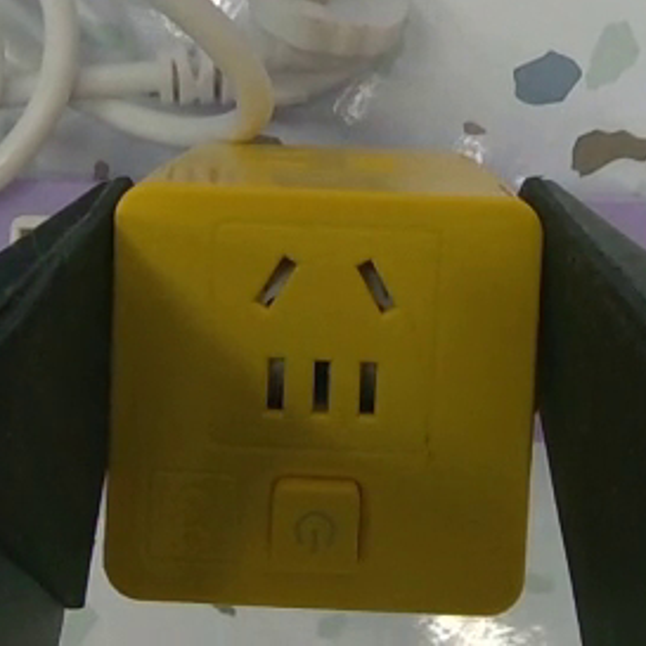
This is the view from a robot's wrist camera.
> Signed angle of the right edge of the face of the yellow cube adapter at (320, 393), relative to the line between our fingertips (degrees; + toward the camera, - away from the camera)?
0
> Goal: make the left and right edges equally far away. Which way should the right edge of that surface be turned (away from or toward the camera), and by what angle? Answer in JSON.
{"turn": "away", "degrees": 2}
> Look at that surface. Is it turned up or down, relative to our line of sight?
down
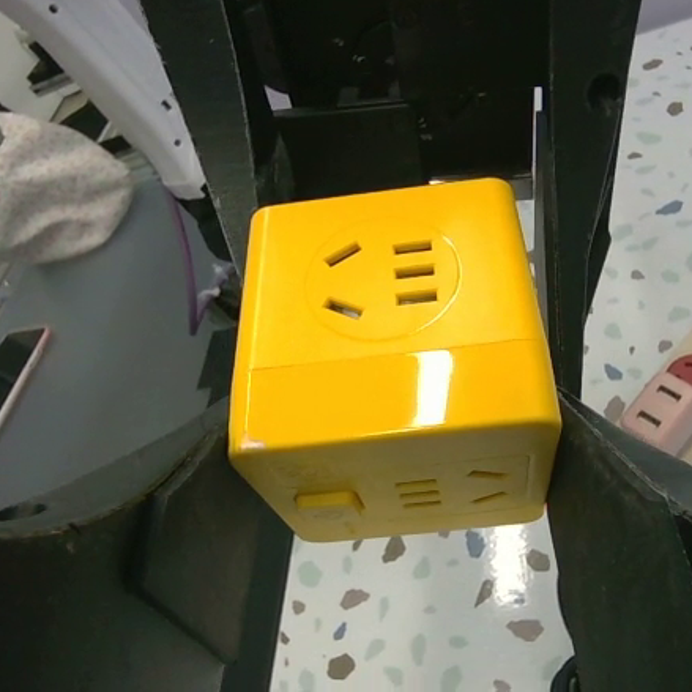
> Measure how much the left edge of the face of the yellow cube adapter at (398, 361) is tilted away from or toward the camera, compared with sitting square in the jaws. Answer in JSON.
{"direction": "away", "degrees": 7}
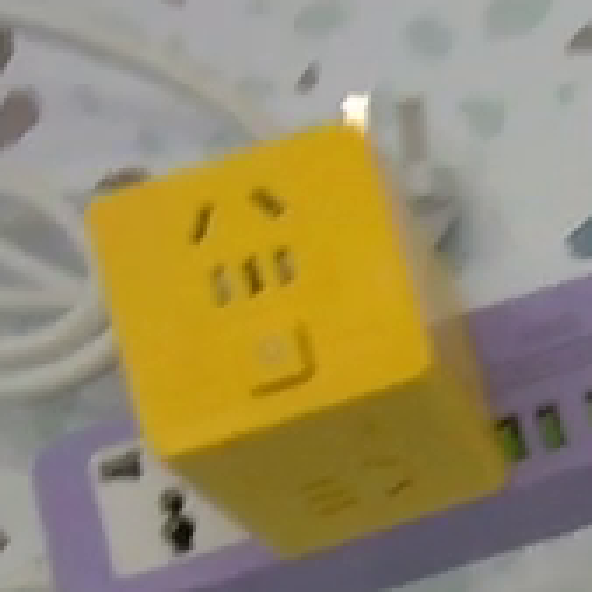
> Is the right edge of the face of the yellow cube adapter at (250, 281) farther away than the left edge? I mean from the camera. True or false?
false
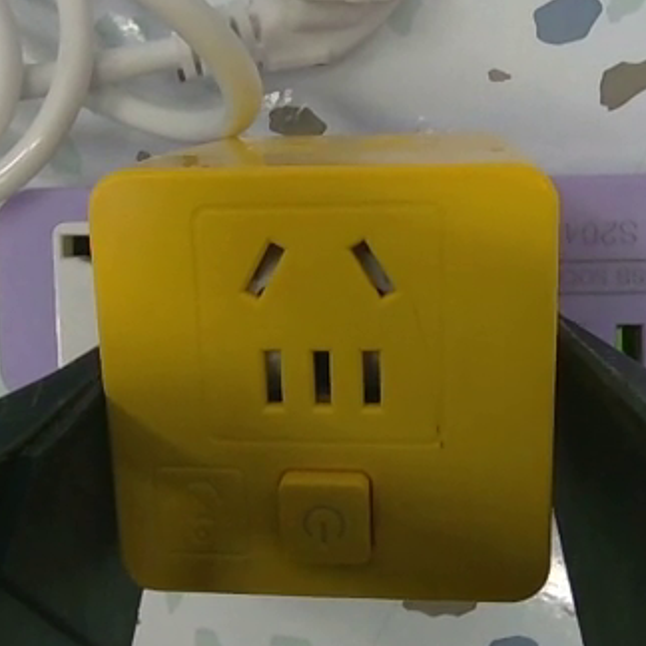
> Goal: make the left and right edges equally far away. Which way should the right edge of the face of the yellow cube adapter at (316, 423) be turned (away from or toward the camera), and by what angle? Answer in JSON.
{"turn": "away", "degrees": 7}
